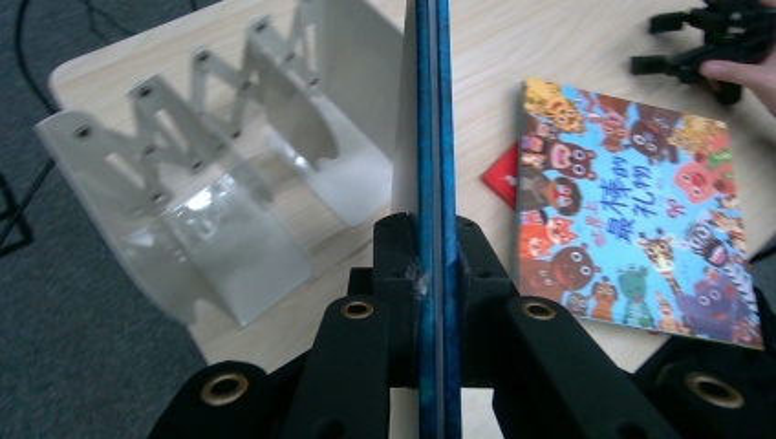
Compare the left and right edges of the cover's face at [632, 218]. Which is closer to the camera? Left.
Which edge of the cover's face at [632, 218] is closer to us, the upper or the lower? Lower.
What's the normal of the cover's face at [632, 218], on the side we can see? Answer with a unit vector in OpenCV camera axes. [0.13, -0.32, -0.94]
